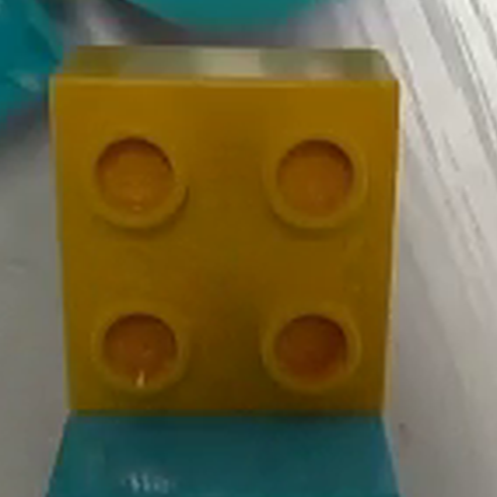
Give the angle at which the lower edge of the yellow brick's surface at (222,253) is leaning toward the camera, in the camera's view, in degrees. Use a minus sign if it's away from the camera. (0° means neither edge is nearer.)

-17

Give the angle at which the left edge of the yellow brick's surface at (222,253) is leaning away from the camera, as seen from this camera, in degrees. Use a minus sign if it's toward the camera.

2

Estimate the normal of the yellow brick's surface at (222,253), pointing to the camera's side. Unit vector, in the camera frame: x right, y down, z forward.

(-0.02, 0.29, -0.96)

